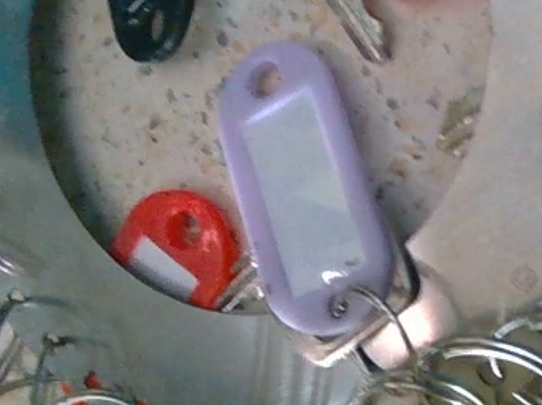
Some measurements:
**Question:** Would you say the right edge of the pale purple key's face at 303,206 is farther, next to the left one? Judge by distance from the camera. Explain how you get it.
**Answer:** Normal (right, down, forward): x=-0.56, y=-0.07, z=-0.82
Result: no

